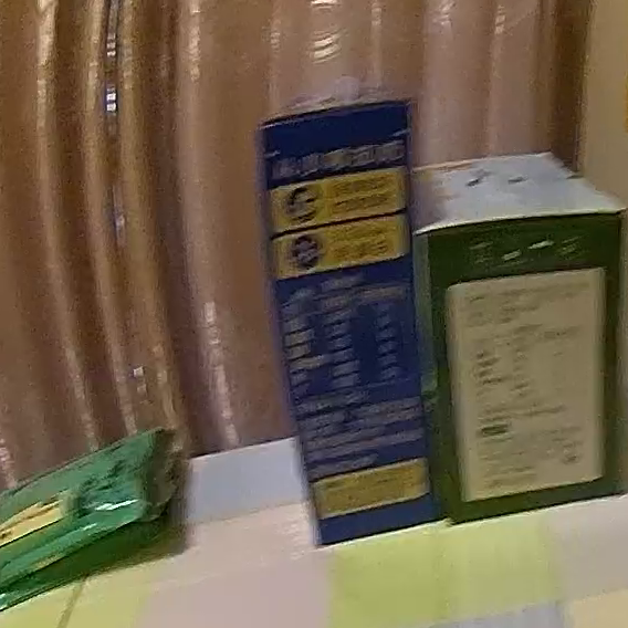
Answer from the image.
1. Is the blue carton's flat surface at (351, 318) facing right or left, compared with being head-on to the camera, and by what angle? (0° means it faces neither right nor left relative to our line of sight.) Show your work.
Normal (right, down, forward): (-0.04, 0.29, -0.96)
Result: 0°
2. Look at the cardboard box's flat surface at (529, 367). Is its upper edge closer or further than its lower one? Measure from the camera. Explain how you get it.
Normal (right, down, forward): (-0.07, 0.29, -0.95)
Result: closer
